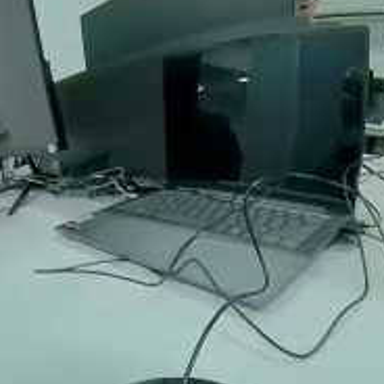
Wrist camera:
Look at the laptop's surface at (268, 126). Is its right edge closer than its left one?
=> yes
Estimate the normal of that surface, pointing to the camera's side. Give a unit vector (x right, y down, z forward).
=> (-0.66, 0.17, -0.73)
